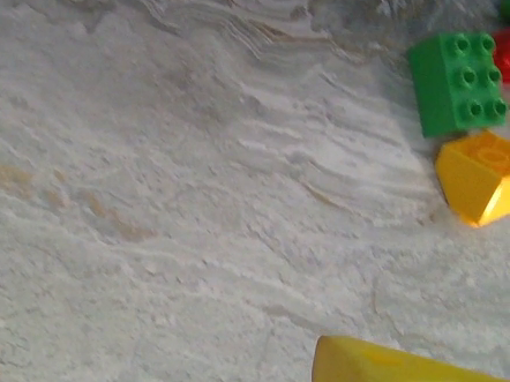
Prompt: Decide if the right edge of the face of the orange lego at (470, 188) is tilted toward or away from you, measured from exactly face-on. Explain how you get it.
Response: Normal (right, down, forward): x=-0.83, y=0.26, z=-0.50
Result: Toward.

